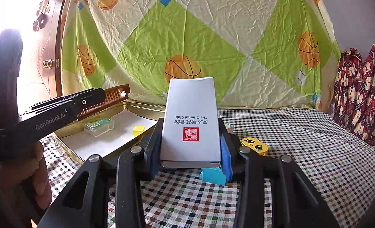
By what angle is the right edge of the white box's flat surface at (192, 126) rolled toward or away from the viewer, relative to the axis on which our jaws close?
Toward the viewer by 2°
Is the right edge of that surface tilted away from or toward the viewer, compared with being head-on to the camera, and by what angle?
Toward the viewer by 1°
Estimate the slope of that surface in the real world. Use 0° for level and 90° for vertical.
40°
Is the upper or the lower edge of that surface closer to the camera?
The lower edge
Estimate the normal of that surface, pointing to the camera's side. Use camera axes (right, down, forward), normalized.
(-0.05, -0.49, -0.87)
